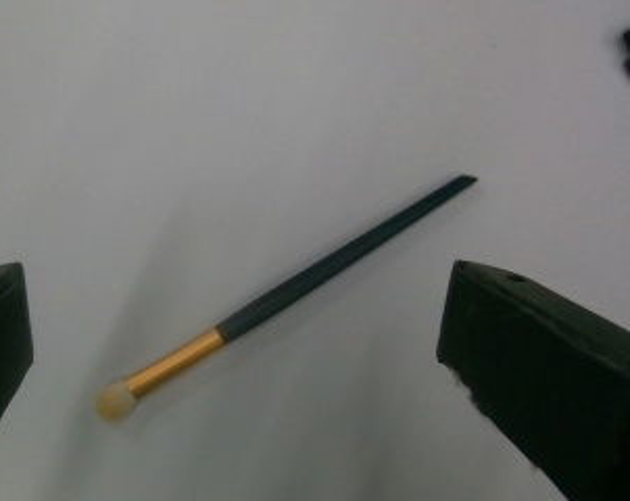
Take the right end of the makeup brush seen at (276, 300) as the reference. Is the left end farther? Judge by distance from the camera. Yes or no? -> no
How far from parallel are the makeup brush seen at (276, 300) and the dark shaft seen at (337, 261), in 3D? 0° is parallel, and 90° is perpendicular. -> 1 degree
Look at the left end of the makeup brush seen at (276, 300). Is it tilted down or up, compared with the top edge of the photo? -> down
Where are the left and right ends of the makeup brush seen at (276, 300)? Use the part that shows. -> (97, 412) and (472, 176)
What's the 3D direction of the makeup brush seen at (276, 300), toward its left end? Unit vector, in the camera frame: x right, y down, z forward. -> (-0.81, 0.52, -0.27)
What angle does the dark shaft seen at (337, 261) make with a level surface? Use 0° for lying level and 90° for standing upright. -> 1 degree
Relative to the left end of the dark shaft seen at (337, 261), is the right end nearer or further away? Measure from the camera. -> further away
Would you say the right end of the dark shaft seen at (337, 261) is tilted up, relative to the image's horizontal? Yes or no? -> yes
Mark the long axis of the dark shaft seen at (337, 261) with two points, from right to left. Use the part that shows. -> (472, 175) and (220, 334)
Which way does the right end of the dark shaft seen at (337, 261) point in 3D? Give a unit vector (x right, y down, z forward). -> (0.80, -0.52, 0.29)
